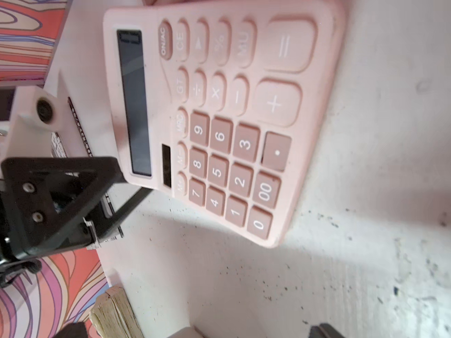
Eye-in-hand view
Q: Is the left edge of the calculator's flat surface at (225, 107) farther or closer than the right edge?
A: Farther.
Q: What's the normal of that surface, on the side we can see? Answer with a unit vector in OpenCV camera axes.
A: [-0.51, 0.27, -0.82]
